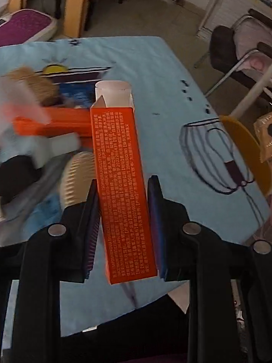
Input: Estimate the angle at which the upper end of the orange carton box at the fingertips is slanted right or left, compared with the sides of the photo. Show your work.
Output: Ends: upper x=108, y=80; lower x=134, y=281
Result: left by 7 degrees
